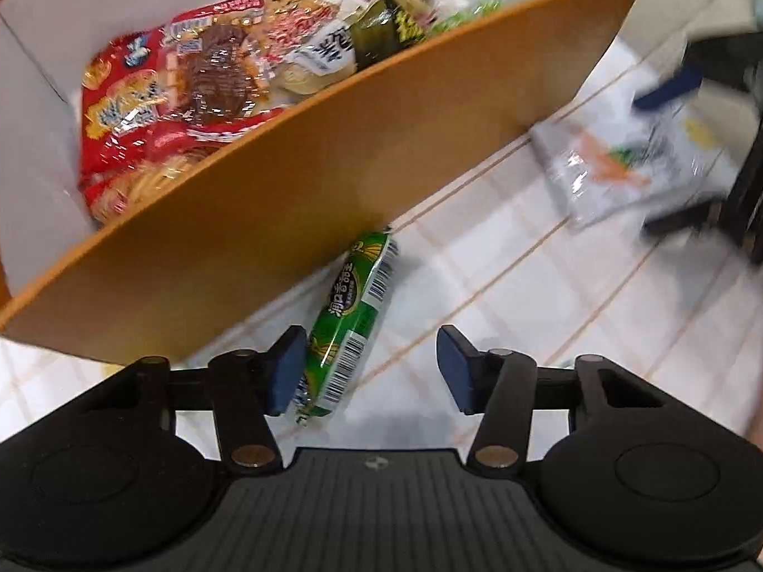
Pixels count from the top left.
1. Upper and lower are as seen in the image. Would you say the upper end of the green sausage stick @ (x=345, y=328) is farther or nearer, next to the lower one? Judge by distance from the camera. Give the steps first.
Ends: upper (x=384, y=229); lower (x=306, y=426)
Axis, lower to upper (right, down, forward): (0.34, -0.90, 0.26)
Result: Farther
